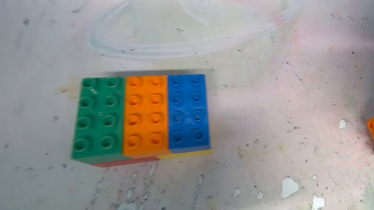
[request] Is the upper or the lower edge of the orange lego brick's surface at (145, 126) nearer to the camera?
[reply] The lower edge
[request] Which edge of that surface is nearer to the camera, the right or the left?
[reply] The right edge
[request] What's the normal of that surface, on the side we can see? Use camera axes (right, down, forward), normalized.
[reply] (-0.16, -0.37, -0.91)
